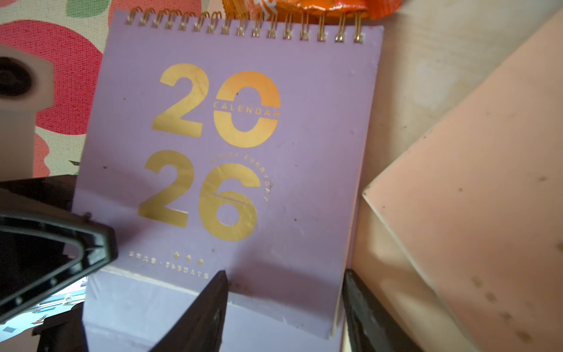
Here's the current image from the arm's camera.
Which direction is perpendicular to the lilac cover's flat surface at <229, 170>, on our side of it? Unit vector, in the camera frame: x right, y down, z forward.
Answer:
(-0.19, -0.01, -0.98)
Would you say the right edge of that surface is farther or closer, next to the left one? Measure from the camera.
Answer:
Closer
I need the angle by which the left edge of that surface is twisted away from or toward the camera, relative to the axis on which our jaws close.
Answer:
10° away
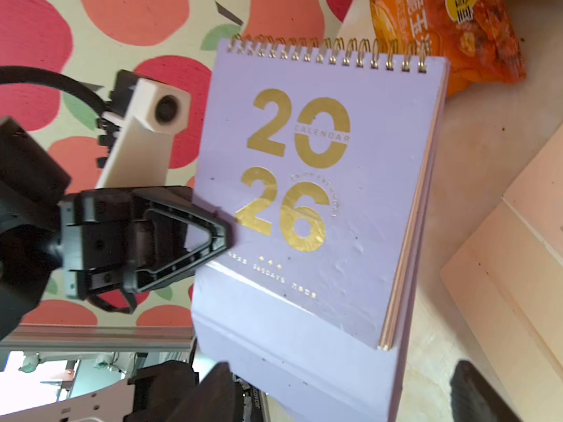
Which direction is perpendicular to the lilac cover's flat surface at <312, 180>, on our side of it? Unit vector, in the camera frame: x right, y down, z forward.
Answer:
(-0.58, 0.06, -0.82)
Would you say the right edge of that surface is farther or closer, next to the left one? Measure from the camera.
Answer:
Closer
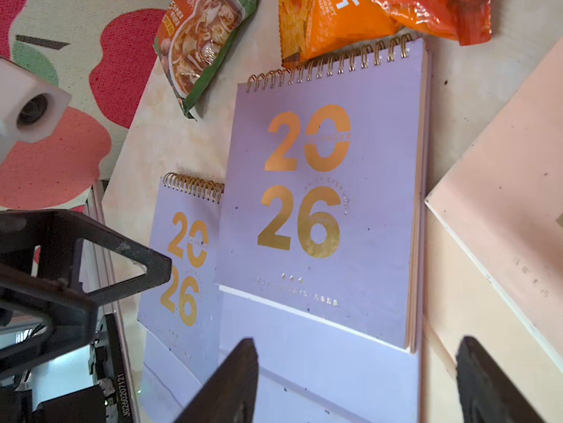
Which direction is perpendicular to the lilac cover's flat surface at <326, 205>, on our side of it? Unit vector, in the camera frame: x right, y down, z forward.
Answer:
(-0.74, -0.06, -0.67)
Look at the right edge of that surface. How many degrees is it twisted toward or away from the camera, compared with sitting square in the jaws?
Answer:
35° toward
